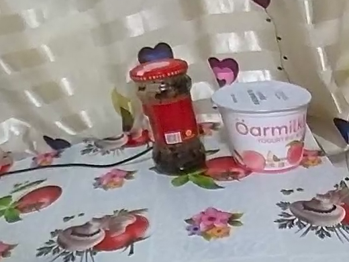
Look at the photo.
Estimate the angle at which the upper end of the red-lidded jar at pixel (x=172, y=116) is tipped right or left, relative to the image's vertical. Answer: left by 12°
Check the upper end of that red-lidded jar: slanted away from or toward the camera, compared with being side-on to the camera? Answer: toward
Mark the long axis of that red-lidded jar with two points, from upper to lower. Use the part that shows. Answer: (x=159, y=60) and (x=183, y=173)
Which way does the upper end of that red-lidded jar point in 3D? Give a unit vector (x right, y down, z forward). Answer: (-0.16, -0.91, -0.38)
